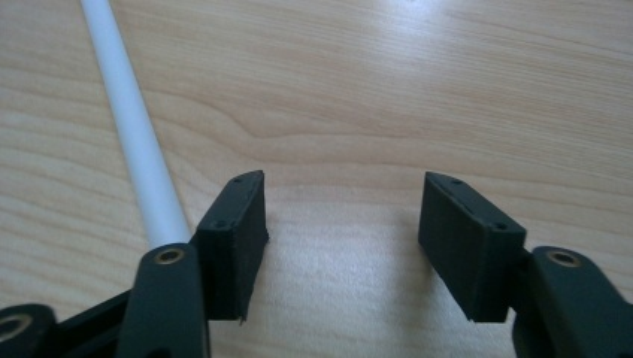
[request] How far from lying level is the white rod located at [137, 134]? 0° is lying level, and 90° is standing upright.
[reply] 0 degrees
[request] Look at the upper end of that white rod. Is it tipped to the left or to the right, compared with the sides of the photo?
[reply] left
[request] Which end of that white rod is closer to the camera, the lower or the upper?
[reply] lower
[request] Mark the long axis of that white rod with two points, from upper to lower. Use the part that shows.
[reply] [96, 0] and [171, 246]
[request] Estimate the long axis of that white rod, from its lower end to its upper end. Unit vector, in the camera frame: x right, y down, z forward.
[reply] [-0.46, -0.78, 0.43]
